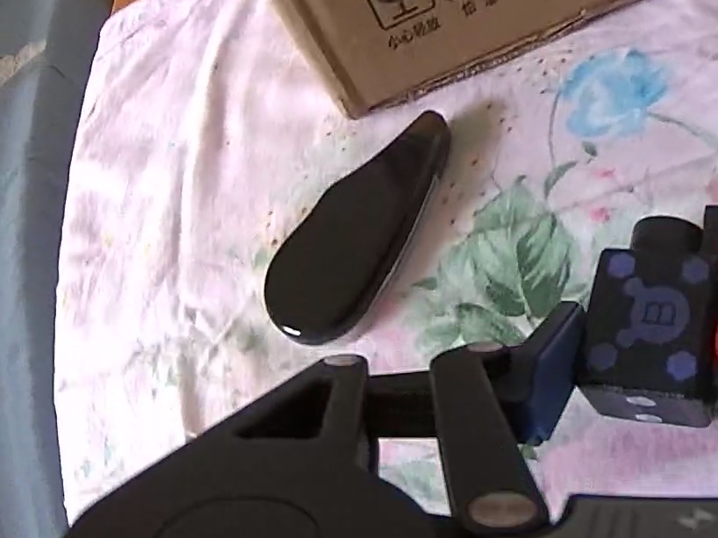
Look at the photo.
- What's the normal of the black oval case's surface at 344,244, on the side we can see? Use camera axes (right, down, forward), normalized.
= [-0.44, -0.47, -0.76]
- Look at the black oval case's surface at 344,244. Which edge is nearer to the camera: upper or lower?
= lower
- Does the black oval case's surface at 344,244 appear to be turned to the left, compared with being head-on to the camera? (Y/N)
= Y
